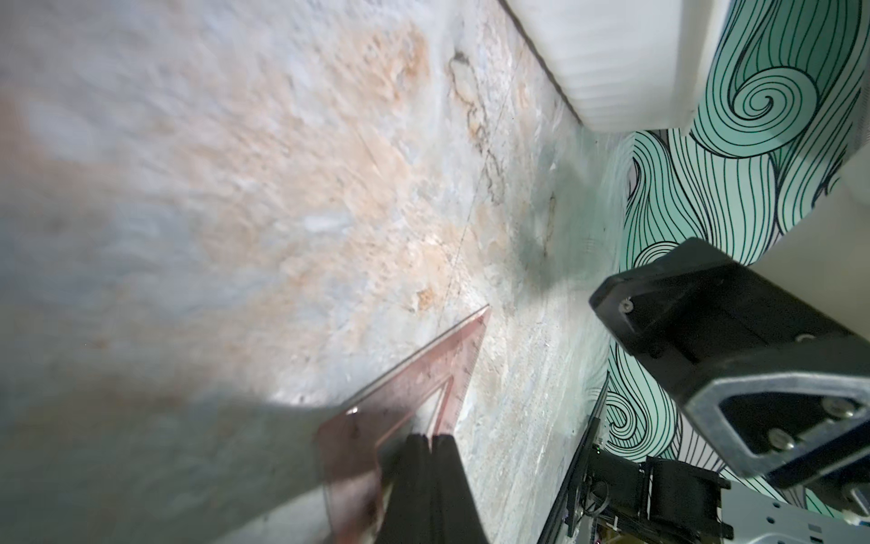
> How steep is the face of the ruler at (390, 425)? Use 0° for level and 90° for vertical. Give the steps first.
Normal (right, down, forward): [0.82, 0.09, -0.57]
Up: [0.81, 0.10, -0.58]
Result: 1°.
